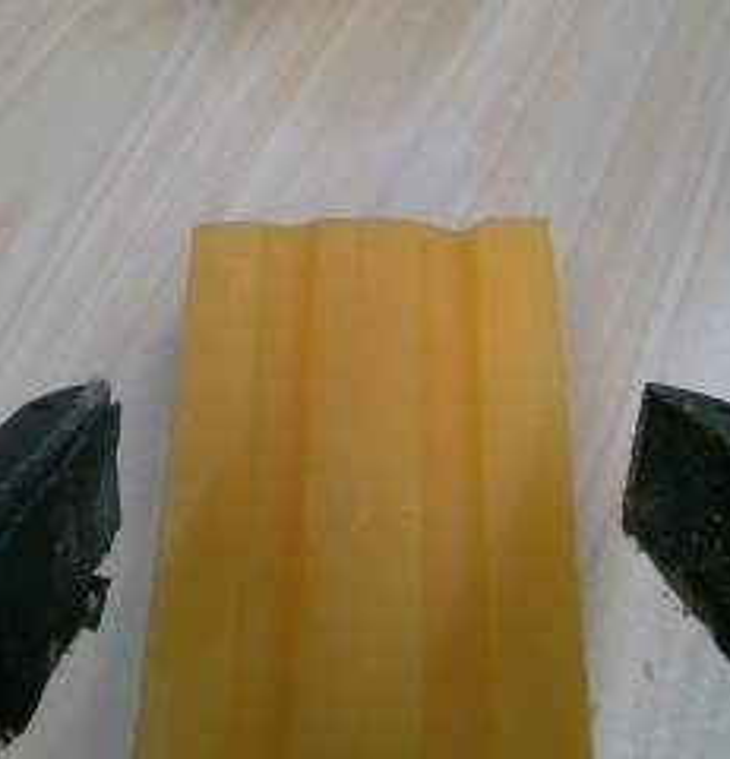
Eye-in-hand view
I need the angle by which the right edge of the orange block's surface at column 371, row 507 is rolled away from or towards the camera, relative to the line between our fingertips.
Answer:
towards by 5°
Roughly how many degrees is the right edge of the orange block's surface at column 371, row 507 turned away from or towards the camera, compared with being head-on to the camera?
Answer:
0°
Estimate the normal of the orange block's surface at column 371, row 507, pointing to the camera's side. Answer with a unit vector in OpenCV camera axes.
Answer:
[-0.01, -0.31, -0.95]
